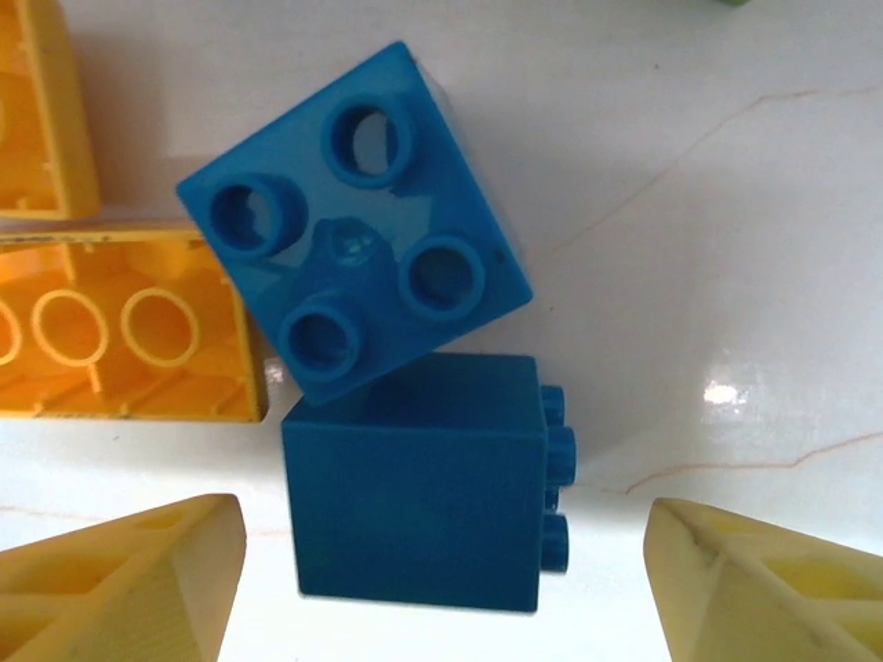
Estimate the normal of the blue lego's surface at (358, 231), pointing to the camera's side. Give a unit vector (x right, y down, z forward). x=-0.08, y=0.27, z=-0.96
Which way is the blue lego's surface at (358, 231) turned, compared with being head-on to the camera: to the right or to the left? Left
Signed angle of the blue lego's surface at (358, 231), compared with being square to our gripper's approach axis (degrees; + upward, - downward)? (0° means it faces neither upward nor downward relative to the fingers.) 11
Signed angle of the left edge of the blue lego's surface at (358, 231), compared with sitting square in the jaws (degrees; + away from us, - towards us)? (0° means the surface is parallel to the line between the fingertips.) 4
